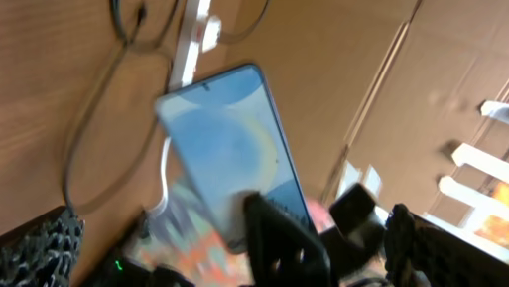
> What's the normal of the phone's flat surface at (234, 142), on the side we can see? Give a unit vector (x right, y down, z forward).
x=0.25, y=0.41, z=-0.88
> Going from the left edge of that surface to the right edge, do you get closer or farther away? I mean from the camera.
farther away
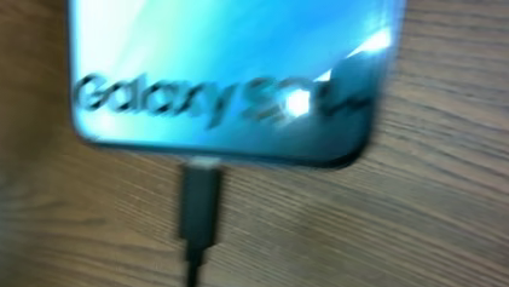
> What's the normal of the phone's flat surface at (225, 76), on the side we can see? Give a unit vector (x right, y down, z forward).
x=-0.24, y=0.10, z=-0.97
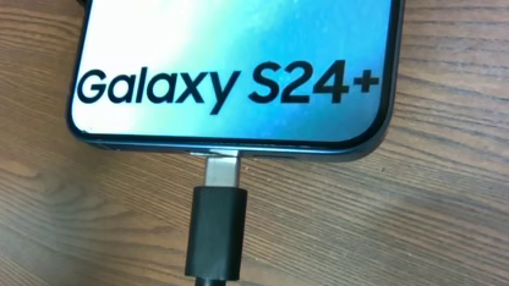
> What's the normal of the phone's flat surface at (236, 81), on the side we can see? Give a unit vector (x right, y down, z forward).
x=-0.26, y=-0.28, z=-0.93
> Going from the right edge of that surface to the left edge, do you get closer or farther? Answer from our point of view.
farther
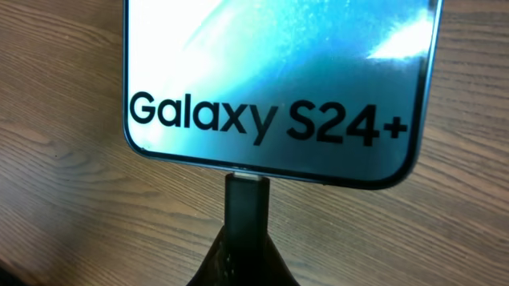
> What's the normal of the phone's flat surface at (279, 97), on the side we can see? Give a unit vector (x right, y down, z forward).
x=-0.27, y=0.12, z=-0.96
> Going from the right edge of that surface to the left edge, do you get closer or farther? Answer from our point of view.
farther
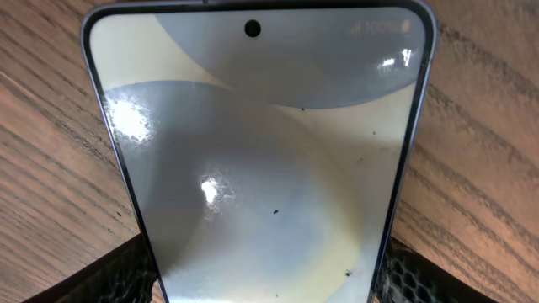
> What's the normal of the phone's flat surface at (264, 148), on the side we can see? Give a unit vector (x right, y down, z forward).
x=-0.05, y=0.45, z=-0.89
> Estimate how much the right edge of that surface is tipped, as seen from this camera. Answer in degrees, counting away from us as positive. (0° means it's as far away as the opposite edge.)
-4
